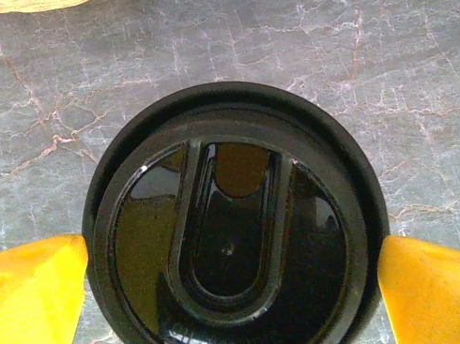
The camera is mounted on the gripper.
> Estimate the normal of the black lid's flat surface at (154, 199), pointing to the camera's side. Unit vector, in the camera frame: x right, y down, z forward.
(-0.11, 0.21, -0.97)
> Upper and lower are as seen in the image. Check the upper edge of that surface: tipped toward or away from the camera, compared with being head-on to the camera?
toward
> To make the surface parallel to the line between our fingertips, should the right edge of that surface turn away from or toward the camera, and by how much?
turn it away from the camera by 6 degrees
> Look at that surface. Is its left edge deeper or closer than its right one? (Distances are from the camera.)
deeper
